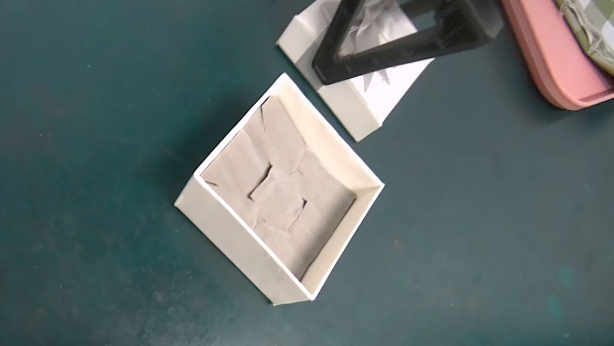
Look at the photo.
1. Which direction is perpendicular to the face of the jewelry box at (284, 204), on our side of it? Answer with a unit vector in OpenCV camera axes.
[0.57, -0.37, -0.73]
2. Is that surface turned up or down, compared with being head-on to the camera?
up
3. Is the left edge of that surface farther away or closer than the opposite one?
closer
